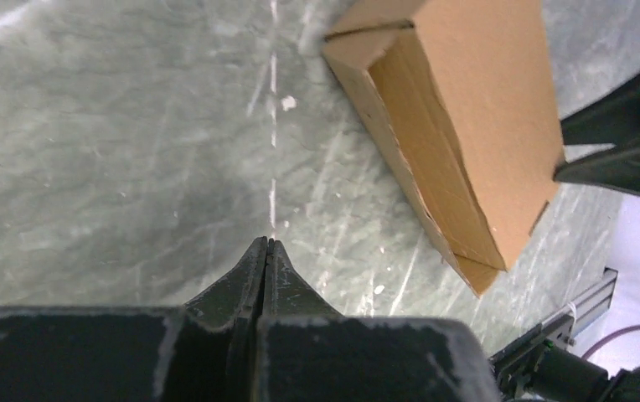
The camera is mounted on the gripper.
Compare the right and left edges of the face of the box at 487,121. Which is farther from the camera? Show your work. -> Normal (right, down, forward): (0.63, 0.20, -0.75)
Result: the right edge
